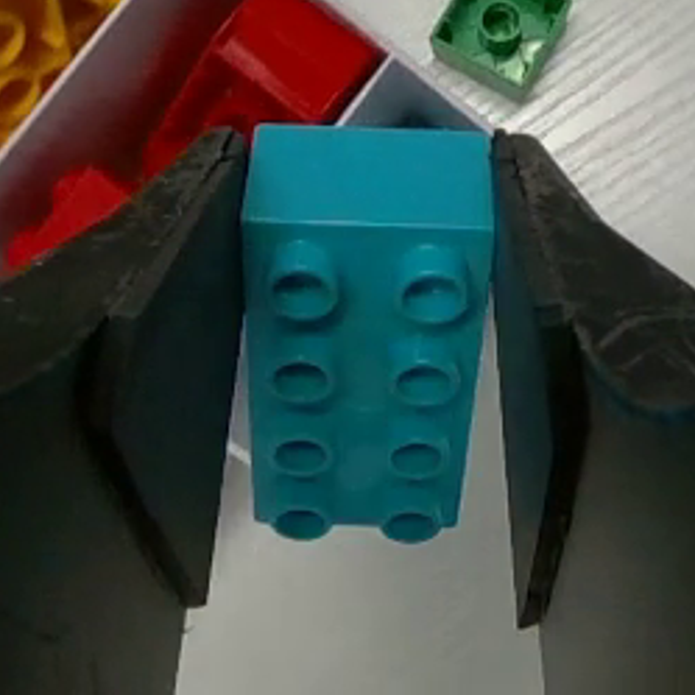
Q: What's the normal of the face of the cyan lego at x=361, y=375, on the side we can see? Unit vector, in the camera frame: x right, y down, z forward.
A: (0.04, 0.73, -0.68)
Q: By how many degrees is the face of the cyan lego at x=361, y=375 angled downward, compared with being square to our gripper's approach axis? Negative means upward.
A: -19
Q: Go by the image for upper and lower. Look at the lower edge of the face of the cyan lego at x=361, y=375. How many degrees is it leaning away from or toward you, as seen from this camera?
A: Away by 49°.
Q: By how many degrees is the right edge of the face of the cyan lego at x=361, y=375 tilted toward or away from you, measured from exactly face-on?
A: Away by 5°.
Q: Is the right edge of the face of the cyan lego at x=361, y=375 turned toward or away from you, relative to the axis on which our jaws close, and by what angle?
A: Away by 6°.
